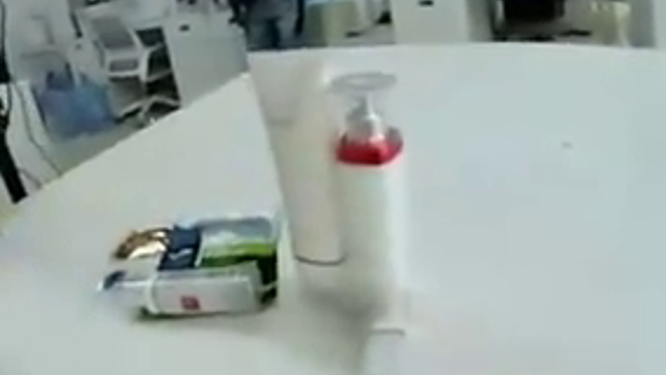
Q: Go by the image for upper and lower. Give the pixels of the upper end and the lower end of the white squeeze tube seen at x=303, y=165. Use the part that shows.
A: x=283, y=48 and x=321, y=282
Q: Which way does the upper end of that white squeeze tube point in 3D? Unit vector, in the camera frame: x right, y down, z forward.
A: [-0.12, -0.91, -0.39]
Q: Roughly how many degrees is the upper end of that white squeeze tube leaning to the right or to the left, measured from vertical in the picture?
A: Left by 9°.
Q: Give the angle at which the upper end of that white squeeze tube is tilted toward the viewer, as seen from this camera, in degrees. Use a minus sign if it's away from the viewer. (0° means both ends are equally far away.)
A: 21
